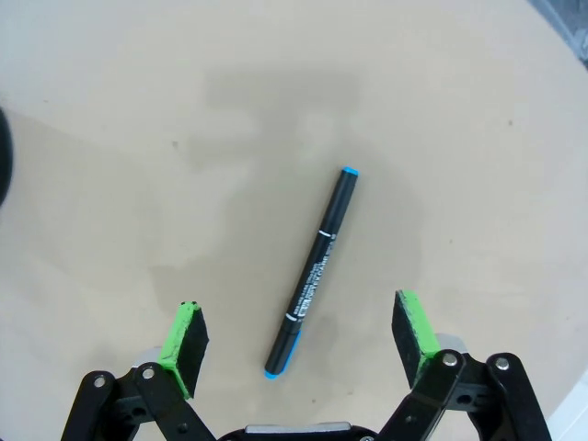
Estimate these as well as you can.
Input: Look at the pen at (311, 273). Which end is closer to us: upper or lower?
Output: the upper end
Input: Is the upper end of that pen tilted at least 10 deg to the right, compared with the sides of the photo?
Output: yes
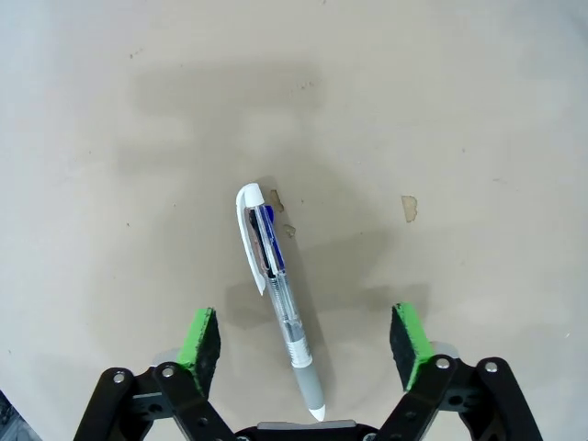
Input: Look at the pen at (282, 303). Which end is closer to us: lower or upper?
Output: the upper end
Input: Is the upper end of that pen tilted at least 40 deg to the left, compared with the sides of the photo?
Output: no
